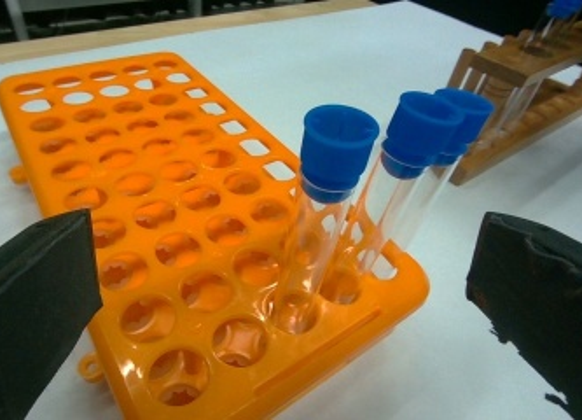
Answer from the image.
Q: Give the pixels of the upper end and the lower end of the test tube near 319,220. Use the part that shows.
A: 348,106 and 289,332
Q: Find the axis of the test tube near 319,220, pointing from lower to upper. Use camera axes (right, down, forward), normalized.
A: [0.10, -0.64, -0.77]
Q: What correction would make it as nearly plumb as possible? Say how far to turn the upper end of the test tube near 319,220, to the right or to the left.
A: Turn it 2° right
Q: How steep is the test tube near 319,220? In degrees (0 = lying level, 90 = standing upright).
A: 83°
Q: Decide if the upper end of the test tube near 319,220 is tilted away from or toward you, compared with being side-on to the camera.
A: Toward
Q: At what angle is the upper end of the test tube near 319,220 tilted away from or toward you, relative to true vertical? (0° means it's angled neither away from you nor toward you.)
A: 7° toward
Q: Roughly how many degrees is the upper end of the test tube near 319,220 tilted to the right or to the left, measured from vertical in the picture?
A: 15° right
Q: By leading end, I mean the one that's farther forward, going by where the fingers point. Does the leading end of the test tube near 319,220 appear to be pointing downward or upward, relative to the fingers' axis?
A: Down
